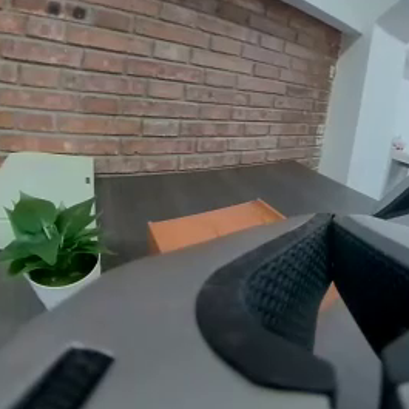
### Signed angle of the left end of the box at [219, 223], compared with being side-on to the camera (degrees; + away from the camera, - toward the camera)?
-26

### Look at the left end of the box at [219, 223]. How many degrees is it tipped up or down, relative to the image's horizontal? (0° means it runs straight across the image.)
down by 15 deg

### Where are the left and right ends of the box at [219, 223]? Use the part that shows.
[150, 239] and [282, 204]

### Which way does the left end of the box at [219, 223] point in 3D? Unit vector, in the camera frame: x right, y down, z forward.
x=-0.91, y=0.18, z=-0.37

